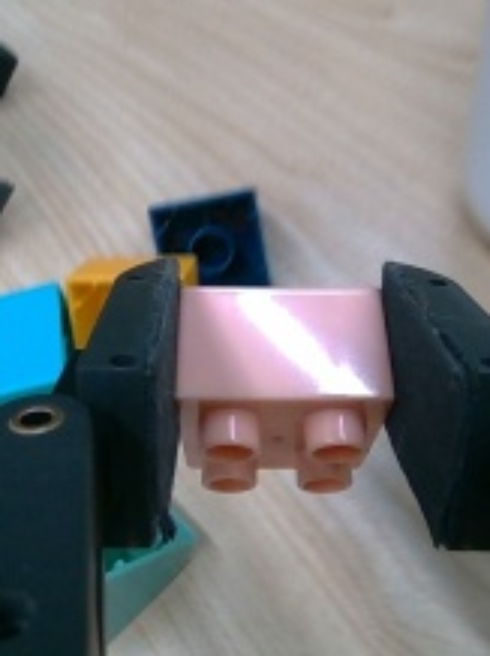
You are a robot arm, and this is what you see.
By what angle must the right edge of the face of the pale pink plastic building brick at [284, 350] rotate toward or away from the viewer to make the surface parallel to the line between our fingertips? turn it 1 degree toward the viewer
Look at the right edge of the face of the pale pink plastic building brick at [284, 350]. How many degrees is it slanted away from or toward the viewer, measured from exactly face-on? 6 degrees away from the viewer
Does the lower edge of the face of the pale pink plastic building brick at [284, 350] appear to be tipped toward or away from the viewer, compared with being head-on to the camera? toward the viewer
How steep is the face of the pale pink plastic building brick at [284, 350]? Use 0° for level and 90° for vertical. 10 degrees
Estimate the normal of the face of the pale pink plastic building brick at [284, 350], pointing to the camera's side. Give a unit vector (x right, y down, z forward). (0.05, -0.47, -0.88)
